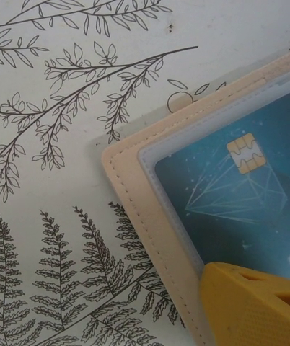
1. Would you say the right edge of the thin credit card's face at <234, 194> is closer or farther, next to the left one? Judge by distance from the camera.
Farther.
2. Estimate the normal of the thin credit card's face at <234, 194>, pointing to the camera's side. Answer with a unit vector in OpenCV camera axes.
x=0.16, y=0.05, z=-0.99
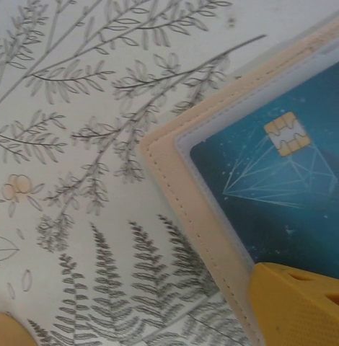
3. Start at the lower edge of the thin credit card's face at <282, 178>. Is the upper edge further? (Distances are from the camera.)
No.
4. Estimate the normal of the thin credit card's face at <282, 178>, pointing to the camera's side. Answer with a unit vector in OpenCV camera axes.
x=-0.21, y=0.12, z=-0.97
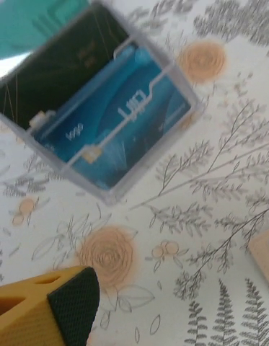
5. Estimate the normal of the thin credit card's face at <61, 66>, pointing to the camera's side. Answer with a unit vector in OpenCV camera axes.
x=0.09, y=0.18, z=-0.98
